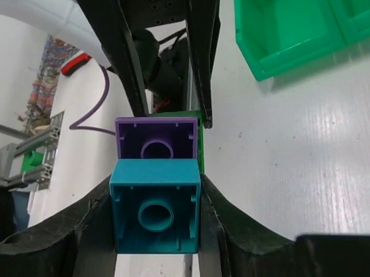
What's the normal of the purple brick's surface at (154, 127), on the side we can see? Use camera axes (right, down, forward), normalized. [-0.02, 0.57, -0.82]
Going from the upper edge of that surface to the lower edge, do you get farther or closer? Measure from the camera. Farther
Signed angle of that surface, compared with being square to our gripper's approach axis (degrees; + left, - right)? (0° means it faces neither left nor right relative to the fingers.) 3
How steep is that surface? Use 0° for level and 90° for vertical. 67 deg
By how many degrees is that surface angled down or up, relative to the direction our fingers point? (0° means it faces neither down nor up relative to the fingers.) 15 deg up
